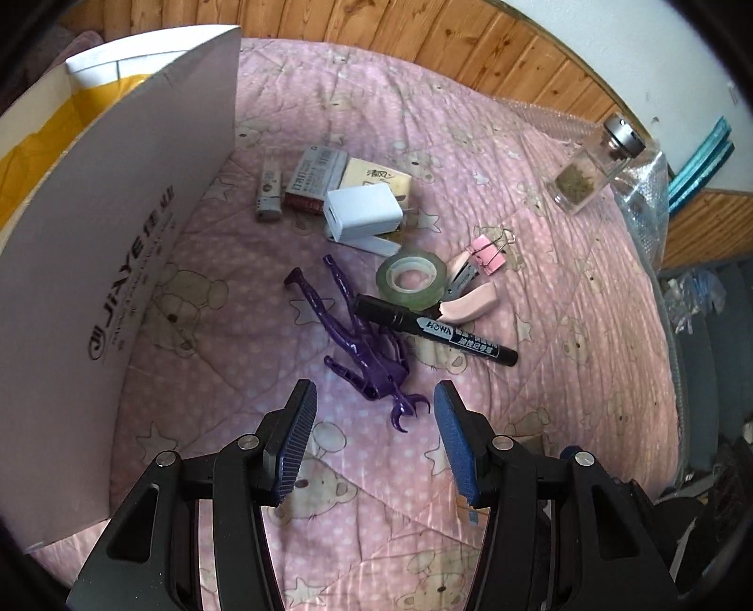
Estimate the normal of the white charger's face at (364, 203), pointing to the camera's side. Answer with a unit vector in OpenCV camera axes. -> [0.25, -0.28, -0.93]
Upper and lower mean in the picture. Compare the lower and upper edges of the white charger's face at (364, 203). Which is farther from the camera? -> upper
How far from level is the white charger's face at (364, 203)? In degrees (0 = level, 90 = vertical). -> 7°
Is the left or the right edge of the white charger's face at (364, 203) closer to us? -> left
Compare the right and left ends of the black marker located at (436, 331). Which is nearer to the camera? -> left
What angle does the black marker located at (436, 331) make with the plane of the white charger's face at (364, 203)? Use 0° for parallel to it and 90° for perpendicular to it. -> 5°
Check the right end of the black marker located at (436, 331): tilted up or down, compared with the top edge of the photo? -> down
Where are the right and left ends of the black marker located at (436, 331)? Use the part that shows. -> (517, 360) and (354, 302)
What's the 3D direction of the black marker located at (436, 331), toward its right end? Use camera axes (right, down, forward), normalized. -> [0.91, 0.33, 0.24]
